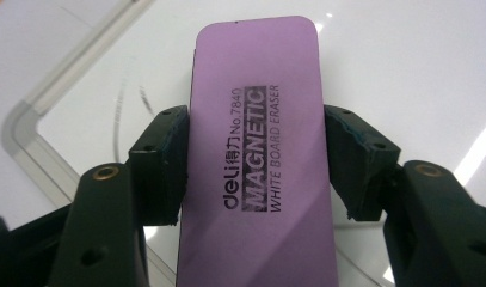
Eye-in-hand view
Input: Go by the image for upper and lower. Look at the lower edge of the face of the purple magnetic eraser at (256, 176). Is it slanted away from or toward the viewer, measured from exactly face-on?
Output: toward the viewer
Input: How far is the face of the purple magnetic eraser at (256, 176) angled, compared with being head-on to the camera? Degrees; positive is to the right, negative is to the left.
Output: -4
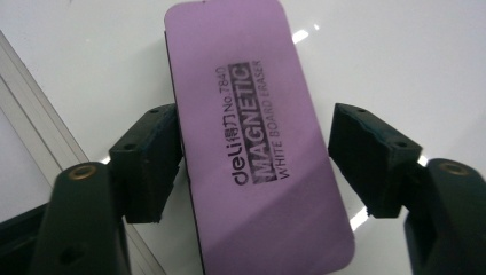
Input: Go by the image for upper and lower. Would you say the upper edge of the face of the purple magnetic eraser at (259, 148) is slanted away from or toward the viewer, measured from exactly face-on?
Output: away from the viewer
